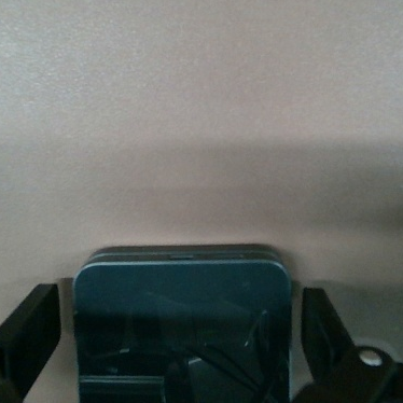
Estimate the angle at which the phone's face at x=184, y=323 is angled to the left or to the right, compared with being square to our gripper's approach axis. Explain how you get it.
Normal (right, down, forward): [-0.01, 0.19, -0.98]
Fingers: [0.01, -0.25, 0.97]
Result: 0°.

